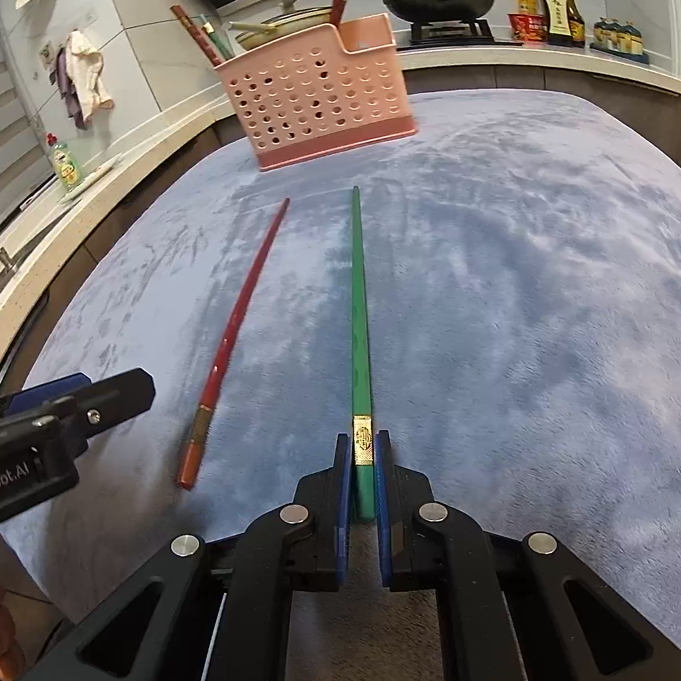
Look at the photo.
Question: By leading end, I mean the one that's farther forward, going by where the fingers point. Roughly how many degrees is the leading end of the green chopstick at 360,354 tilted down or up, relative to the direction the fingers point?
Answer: up by 37°

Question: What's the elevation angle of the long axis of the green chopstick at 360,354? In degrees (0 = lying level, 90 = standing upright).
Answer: 1°

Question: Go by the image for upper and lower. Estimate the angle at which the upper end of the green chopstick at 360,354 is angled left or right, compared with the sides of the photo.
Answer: left by 2°

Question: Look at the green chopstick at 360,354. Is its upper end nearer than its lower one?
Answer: no

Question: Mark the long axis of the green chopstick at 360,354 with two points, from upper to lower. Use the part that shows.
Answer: 355,186 and 366,521

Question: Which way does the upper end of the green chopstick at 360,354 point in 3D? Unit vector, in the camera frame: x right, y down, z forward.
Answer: [0.01, -0.75, 0.66]

